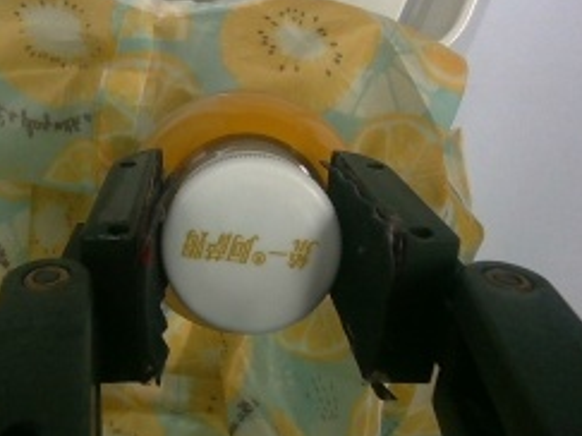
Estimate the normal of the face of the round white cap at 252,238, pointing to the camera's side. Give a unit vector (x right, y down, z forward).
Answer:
(0.15, 0.23, -0.96)
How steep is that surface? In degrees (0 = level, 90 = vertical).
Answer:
6 degrees
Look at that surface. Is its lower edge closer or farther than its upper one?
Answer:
farther
